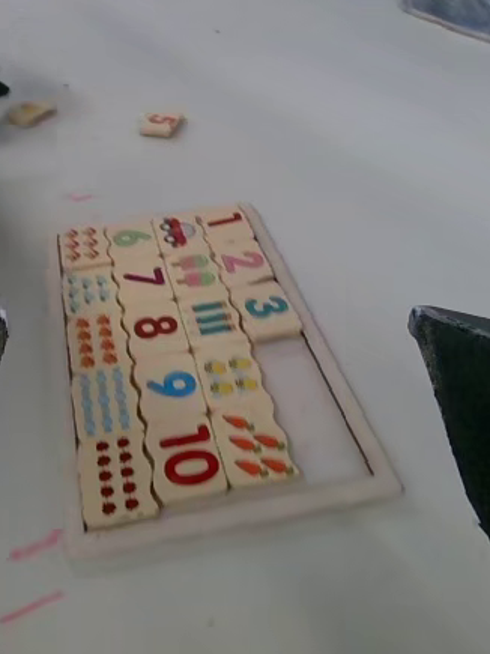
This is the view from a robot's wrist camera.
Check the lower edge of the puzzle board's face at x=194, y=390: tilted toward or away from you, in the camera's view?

toward

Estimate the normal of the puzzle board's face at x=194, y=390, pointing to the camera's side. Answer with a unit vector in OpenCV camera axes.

x=0.08, y=-0.70, z=-0.71

